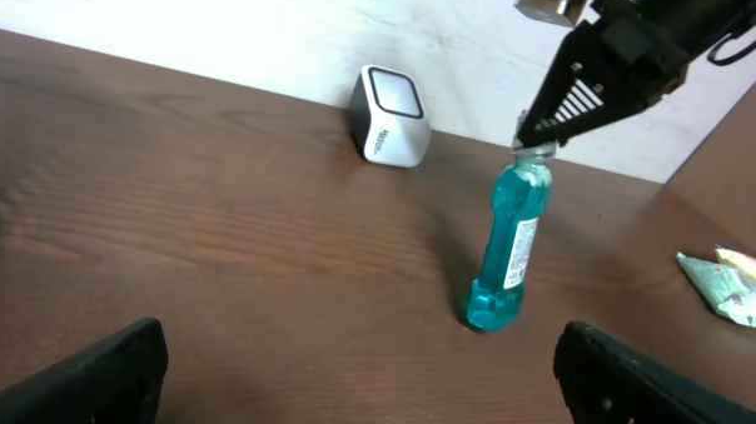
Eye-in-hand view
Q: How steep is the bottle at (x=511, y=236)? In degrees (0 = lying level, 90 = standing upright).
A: 66°
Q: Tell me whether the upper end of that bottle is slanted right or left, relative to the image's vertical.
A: right
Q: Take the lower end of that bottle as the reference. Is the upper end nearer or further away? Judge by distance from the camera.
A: nearer
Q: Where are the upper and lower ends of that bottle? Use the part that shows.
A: (x=535, y=139) and (x=488, y=332)
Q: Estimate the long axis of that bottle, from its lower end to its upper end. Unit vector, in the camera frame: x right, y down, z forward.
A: x=0.14, y=-0.95, z=-0.29
